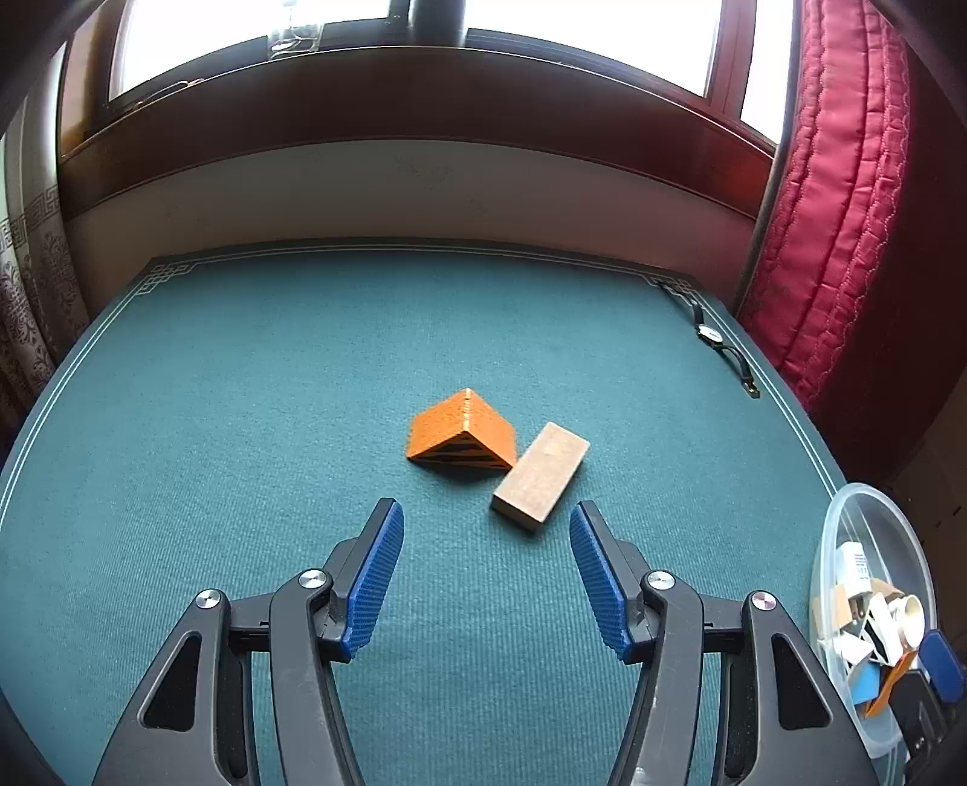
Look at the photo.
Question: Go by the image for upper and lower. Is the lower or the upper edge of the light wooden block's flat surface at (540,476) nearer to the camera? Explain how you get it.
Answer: Normal (right, down, forward): x=0.13, y=-0.71, z=-0.69
Result: lower

